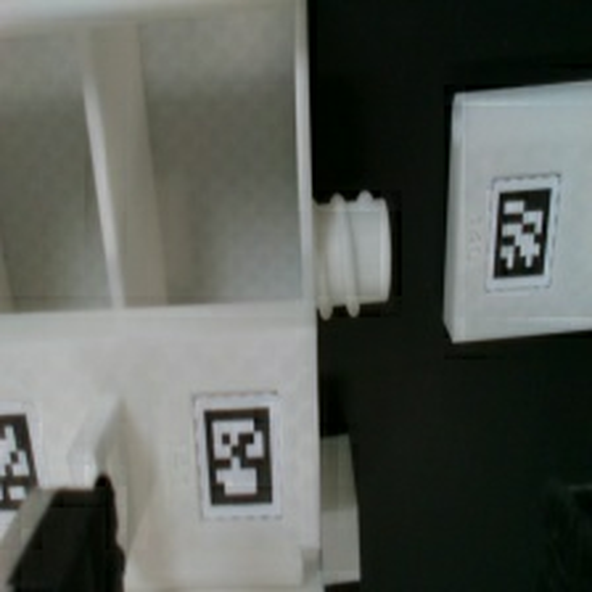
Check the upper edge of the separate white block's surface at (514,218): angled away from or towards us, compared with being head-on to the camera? Towards.
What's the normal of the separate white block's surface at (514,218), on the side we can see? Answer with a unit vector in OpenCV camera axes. [-0.01, 0.35, -0.94]
